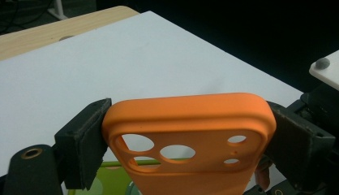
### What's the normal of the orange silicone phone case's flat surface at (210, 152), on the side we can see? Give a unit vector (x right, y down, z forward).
x=-0.04, y=0.65, z=-0.76

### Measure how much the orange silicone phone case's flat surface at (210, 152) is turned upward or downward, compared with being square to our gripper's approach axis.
downward by 23 deg

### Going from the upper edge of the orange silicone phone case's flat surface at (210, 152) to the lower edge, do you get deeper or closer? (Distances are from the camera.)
deeper

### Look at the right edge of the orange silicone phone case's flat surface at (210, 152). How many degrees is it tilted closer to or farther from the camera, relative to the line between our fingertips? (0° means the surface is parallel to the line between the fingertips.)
closer to the camera by 3 deg

